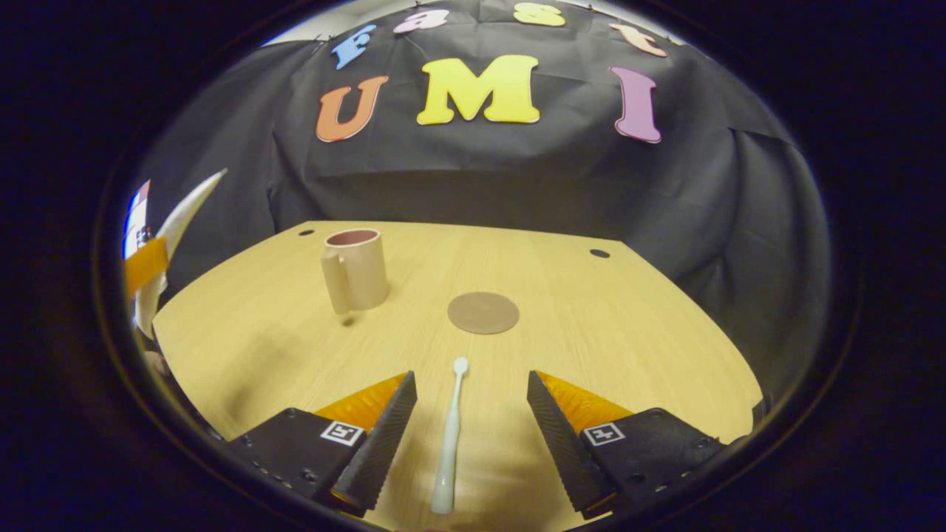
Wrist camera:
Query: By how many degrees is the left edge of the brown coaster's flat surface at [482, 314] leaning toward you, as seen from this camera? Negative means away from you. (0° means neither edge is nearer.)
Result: 6
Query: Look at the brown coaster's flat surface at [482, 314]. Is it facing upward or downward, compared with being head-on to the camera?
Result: Up.
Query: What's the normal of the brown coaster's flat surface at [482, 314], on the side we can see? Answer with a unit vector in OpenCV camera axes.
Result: (0.05, -0.88, -0.48)
